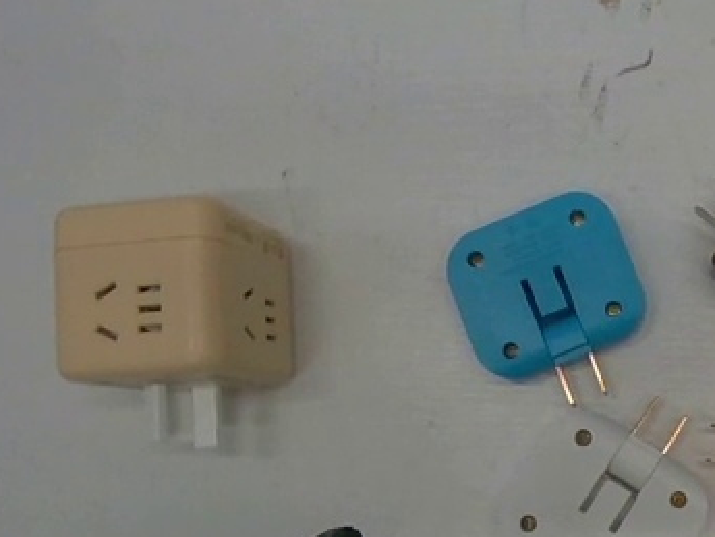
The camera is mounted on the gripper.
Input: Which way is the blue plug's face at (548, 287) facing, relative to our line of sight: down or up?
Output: up
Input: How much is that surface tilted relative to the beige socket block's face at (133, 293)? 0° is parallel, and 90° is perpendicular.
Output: 1 deg
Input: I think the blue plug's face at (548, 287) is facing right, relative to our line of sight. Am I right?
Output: no
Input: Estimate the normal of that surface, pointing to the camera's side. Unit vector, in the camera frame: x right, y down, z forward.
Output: x=-0.38, y=-0.18, z=-0.91
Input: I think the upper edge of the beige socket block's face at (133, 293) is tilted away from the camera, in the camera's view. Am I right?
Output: yes
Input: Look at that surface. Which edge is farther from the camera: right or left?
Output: left
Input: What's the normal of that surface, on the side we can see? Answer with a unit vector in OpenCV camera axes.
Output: x=-0.36, y=-0.20, z=-0.91
